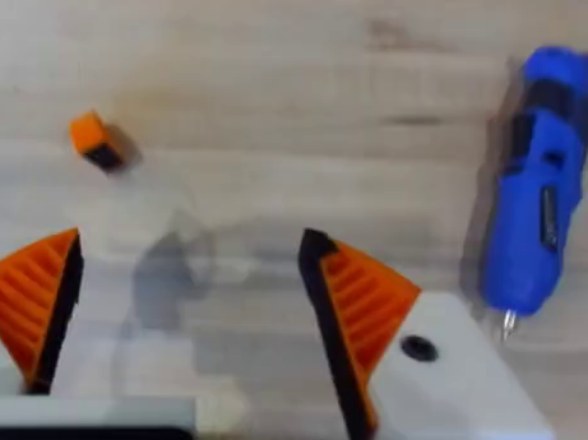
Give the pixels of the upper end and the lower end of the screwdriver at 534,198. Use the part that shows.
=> 560,46 and 510,340
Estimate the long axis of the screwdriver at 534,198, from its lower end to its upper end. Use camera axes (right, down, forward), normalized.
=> x=0.20, y=-0.97, z=0.14
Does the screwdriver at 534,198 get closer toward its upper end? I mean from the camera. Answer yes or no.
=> no
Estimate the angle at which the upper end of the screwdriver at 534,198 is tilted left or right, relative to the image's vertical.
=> right by 10 deg
